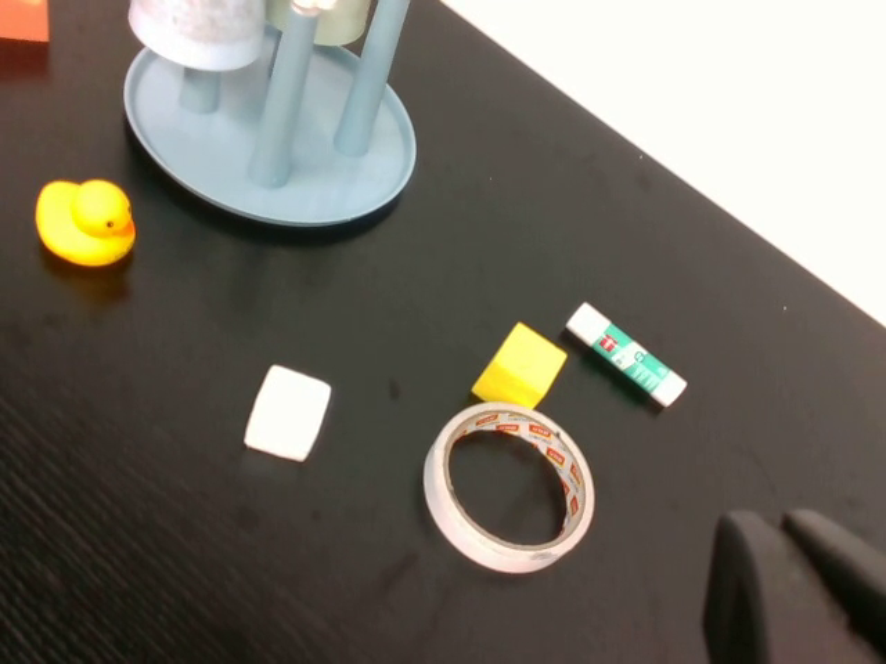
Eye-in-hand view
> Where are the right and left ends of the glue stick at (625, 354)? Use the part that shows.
(677, 396) and (575, 313)
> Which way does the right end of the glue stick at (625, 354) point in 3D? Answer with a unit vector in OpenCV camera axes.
x=0.76, y=0.64, z=-0.14
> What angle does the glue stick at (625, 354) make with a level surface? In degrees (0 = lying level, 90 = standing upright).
0°
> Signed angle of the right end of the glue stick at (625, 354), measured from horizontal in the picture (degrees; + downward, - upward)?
39
